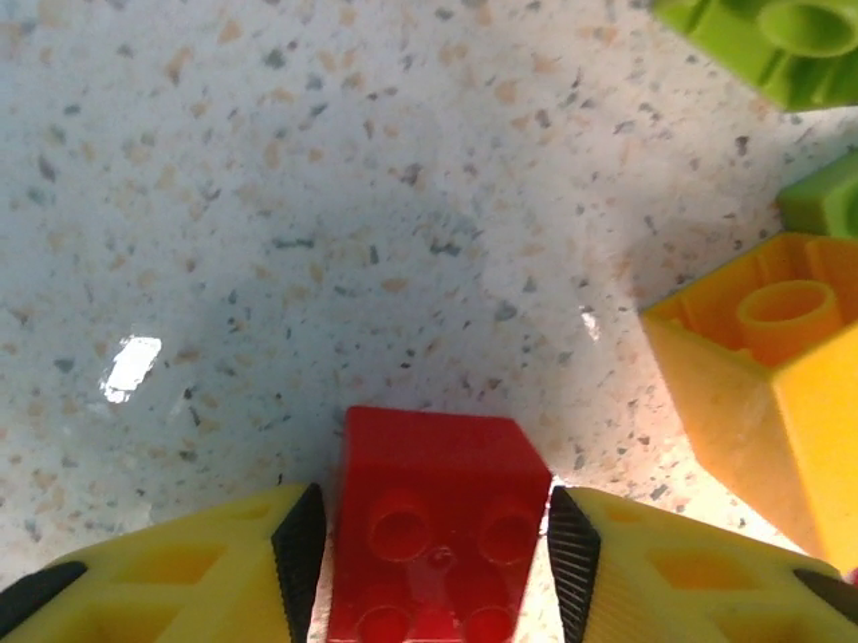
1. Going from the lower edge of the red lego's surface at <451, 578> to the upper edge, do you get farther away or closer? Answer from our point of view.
closer
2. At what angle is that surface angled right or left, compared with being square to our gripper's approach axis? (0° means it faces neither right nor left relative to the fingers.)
7 degrees right
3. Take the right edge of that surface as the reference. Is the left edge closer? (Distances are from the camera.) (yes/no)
yes
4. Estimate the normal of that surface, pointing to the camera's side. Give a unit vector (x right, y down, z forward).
x=0.11, y=0.32, z=-0.94
